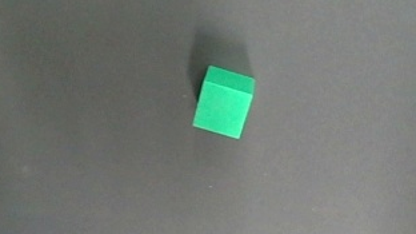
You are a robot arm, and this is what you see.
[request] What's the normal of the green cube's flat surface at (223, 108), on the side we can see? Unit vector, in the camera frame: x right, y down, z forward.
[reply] [-0.13, 0.35, -0.93]
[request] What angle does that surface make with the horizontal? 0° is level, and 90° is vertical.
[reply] 2 deg
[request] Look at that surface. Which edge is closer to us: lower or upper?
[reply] the upper edge
